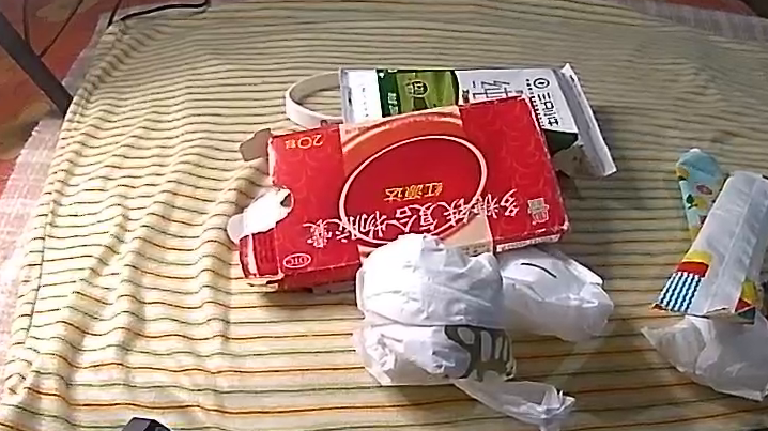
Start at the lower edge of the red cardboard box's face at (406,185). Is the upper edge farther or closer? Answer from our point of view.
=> farther
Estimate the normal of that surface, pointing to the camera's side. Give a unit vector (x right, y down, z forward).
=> (-0.02, -0.48, -0.88)
